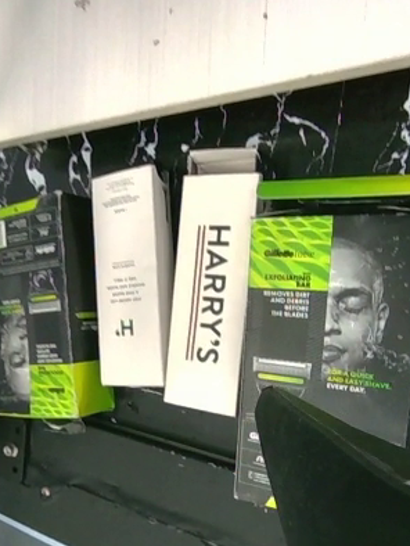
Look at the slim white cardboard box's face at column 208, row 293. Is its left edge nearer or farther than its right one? farther
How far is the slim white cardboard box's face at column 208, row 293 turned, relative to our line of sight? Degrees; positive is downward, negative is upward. -1
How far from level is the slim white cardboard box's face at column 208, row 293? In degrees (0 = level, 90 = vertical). 1 deg
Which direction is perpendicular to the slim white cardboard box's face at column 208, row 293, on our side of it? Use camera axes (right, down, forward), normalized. [-0.45, -0.05, -0.89]
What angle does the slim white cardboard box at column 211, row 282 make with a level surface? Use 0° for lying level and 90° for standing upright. 0 deg
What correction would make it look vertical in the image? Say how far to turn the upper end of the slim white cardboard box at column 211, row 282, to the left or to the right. turn it left by 6 deg
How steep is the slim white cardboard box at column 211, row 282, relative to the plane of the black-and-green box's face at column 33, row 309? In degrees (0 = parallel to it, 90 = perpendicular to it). 2 deg
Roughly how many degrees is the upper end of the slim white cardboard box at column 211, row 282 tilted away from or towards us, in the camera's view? 0 deg
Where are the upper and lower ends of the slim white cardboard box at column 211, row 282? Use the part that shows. column 225, row 147 and column 197, row 411
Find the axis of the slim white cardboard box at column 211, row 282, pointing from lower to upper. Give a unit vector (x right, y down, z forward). [0.09, -1.00, 0.01]
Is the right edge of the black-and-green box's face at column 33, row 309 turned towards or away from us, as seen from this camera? towards
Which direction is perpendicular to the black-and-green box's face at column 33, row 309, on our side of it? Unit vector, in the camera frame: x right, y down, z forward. [-0.44, -0.02, -0.90]
